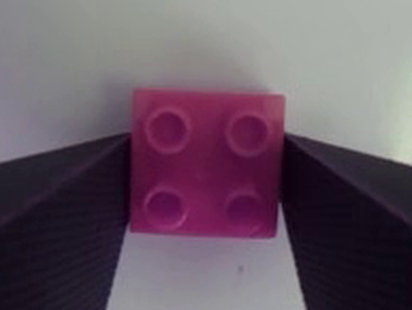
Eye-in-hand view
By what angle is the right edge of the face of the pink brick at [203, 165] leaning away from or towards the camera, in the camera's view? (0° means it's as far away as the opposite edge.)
2° towards the camera
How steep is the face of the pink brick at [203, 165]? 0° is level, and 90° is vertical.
4°
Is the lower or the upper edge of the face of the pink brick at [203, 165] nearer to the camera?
the upper edge
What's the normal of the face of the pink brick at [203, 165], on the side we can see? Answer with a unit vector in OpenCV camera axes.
[-0.03, 0.23, -0.97]
